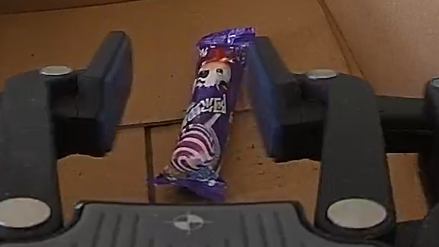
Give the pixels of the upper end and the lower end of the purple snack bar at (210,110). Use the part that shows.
(231,23) and (188,195)
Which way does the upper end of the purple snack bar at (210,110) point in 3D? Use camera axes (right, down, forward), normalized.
x=0.19, y=-0.82, z=0.53
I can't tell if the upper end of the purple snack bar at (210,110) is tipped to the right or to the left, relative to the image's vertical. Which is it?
Right.
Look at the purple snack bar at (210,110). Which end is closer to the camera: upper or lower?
Lower.
